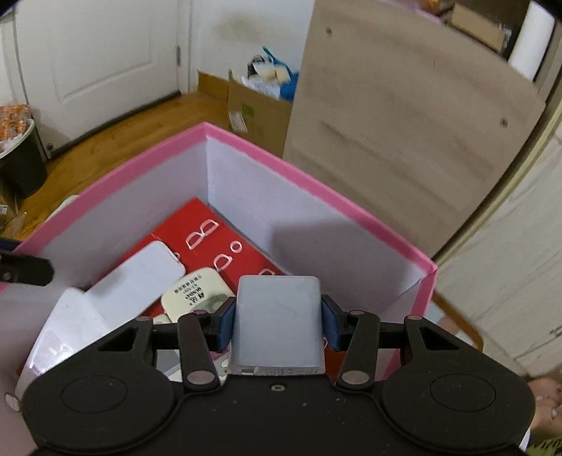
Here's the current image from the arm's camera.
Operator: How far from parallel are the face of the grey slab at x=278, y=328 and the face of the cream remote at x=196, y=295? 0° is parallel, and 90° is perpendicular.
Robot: 15°.
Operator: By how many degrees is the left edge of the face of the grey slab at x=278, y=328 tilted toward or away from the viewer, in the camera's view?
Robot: Toward the viewer by 1°.
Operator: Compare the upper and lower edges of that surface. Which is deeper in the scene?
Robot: The upper edge.
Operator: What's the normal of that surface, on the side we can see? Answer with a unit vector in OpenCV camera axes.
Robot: x=0.03, y=-0.72, z=-0.69
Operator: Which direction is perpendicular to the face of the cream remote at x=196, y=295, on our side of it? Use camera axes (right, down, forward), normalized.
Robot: x=0.18, y=-0.56, z=-0.81
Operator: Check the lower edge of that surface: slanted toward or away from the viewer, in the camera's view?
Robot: Toward the viewer.
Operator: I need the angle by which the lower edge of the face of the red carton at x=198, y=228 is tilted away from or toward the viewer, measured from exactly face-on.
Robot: Toward the viewer by 27°.
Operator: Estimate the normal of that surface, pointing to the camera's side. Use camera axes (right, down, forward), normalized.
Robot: x=0.28, y=-0.45, z=-0.85
